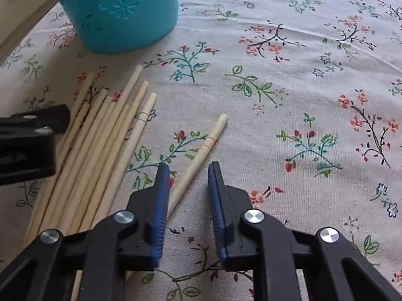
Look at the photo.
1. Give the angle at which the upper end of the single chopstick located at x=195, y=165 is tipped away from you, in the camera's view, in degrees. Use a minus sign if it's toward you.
20
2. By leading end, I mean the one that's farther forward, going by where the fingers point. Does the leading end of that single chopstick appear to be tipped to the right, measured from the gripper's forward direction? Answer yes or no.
yes
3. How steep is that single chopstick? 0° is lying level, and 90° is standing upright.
1 degree
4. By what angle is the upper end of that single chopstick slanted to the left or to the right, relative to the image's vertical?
to the right by 32 degrees
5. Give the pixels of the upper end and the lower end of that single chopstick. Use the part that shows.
x=226, y=114 and x=164, y=214
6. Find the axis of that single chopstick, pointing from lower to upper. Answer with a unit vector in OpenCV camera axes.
x=0.49, y=-0.78, z=0.39
